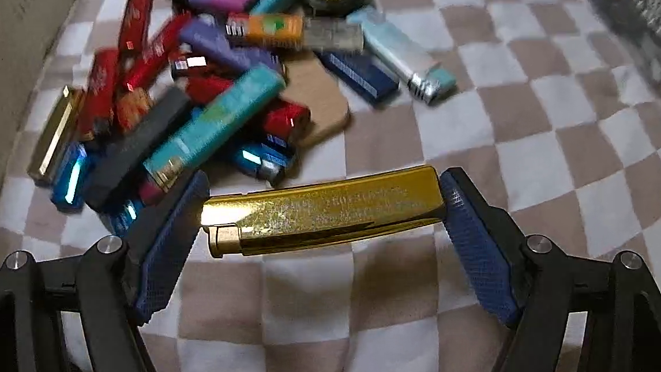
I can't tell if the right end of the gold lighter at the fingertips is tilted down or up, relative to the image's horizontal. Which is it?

up

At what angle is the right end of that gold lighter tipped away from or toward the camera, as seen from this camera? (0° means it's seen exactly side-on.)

away by 3°

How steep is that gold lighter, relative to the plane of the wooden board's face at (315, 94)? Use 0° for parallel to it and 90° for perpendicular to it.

4°

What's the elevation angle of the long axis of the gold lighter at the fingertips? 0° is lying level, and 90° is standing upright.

5°

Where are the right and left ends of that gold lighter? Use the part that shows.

(441, 192) and (202, 229)

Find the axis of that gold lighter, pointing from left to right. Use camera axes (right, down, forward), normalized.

[0.98, -0.16, 0.09]

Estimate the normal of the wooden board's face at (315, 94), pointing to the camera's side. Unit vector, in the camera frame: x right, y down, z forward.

[-0.04, -0.35, -0.94]

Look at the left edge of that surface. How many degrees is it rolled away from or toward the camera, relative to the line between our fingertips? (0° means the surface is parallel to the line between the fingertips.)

away by 3°

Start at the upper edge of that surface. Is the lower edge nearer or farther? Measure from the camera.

nearer

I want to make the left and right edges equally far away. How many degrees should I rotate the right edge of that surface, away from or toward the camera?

turn it away from the camera by 5°

